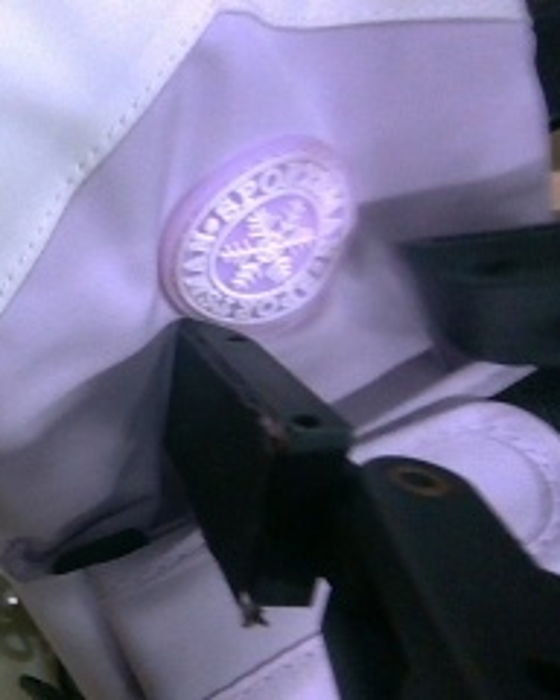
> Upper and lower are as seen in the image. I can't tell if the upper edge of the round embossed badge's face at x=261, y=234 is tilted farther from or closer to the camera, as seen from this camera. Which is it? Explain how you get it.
Normal (right, down, forward): [0.59, 0.36, -0.72]
Result: Closer
